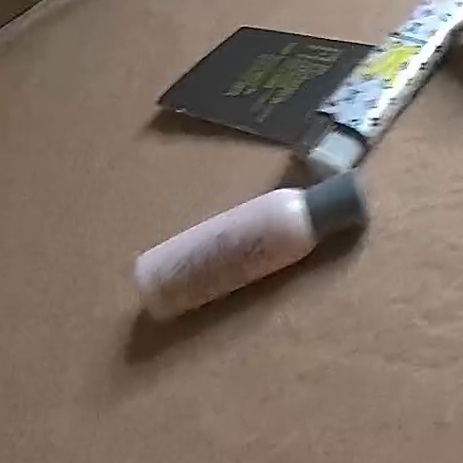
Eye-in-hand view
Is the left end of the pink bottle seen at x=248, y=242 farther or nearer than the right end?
farther

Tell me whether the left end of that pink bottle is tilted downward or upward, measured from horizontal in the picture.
downward

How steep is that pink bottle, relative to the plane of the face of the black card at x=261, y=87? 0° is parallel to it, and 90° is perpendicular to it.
1 degree

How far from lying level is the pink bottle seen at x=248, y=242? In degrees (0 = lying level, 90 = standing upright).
3 degrees

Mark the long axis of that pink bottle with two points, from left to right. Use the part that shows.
x=141, y=298 and x=361, y=193

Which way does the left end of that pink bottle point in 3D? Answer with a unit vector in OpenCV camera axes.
[-0.89, 0.38, 0.25]

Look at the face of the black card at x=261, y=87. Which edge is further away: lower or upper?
the upper edge

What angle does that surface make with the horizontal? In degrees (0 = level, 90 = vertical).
3 degrees

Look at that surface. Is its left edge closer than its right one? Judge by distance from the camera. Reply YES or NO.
NO

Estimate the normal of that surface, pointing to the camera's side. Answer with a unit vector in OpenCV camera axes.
[-0.42, -0.55, -0.73]

